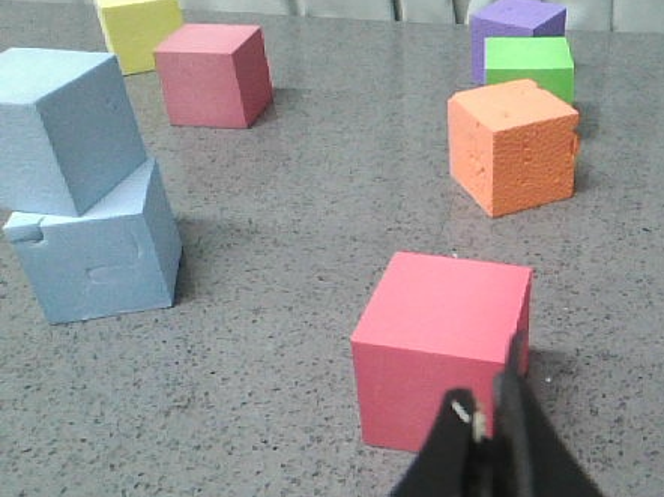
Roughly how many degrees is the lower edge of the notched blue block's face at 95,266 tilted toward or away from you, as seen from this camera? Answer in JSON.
{"direction": "away", "degrees": 36}

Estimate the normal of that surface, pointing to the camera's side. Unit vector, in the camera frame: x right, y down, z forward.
x=0.10, y=0.56, z=-0.82

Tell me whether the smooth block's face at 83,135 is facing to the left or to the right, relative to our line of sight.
right

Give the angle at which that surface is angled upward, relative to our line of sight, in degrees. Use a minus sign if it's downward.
-1

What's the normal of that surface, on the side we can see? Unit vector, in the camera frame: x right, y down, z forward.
x=0.93, y=0.07, z=-0.37

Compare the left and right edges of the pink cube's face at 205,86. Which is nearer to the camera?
the right edge

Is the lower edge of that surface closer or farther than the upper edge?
farther

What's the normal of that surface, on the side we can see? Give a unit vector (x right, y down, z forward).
x=-0.25, y=0.58, z=-0.78

